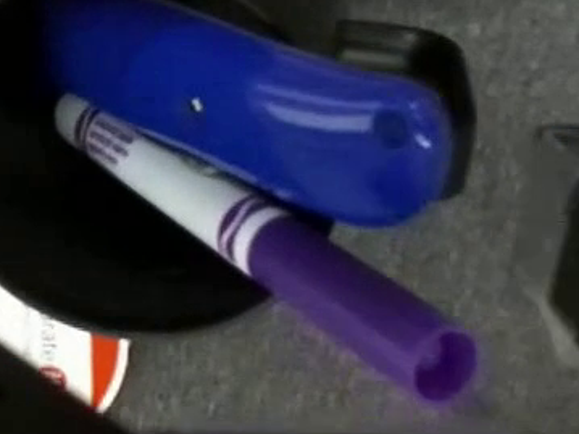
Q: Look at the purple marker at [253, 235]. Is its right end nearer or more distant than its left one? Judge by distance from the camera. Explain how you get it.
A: Ends: right [471, 379]; left [57, 105]
Axis, left to right (right, down, forward): [0.62, 0.38, -0.69]
Result: nearer
